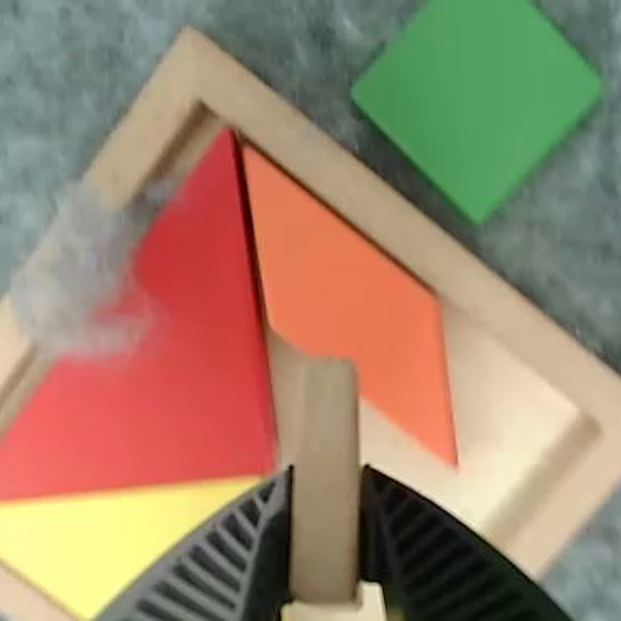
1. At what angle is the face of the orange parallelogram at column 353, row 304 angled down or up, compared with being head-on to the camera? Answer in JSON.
{"direction": "down", "degrees": 4}
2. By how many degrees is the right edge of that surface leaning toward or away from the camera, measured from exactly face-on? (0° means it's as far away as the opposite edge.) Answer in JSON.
{"direction": "toward", "degrees": 6}
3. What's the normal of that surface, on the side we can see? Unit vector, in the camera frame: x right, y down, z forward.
x=-0.15, y=0.07, z=-0.99
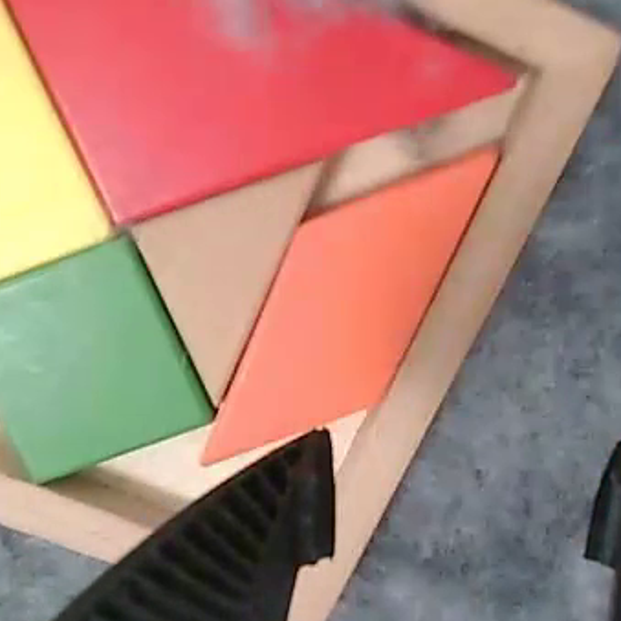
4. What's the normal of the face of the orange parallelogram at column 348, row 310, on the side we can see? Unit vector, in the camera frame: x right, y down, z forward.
x=-0.03, y=0.31, z=-0.95
